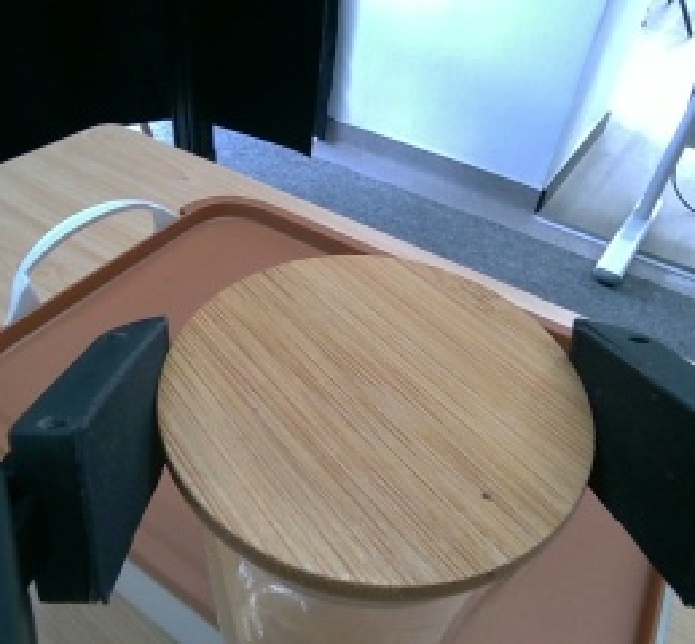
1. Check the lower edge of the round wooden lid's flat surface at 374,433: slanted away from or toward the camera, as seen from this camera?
Toward the camera.
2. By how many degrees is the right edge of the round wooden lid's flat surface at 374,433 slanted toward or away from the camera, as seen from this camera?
6° away from the camera.
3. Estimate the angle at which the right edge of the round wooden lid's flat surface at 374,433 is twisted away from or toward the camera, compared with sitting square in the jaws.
0°.
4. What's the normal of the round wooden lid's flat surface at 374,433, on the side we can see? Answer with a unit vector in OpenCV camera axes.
(0.05, -0.74, -0.67)
